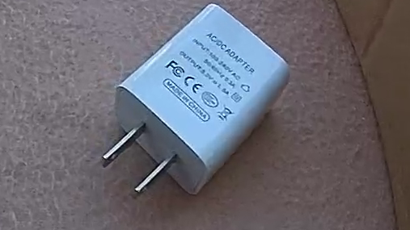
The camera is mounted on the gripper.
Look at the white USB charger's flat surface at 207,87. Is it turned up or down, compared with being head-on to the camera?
up

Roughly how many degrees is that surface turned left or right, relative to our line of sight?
15 degrees right

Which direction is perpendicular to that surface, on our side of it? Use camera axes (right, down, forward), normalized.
(0.23, -0.48, -0.85)

